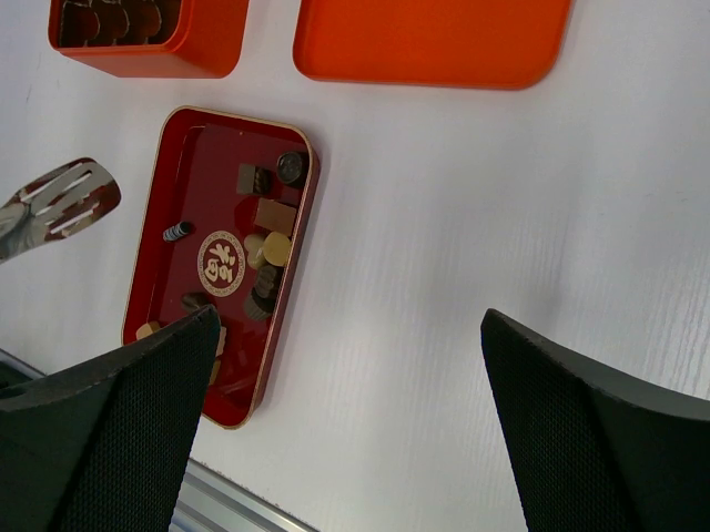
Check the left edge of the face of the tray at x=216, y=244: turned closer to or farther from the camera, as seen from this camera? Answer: farther
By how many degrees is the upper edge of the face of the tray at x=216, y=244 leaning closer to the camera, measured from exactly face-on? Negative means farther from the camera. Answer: -3
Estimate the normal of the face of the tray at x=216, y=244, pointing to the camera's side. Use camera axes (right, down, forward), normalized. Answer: (-0.48, 0.00, -0.88)
